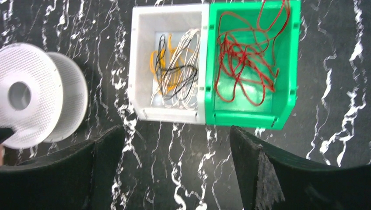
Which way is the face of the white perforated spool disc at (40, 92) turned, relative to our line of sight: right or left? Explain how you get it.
Normal (right, down, forward): [-0.20, 0.00, -0.98]
Result: Left.
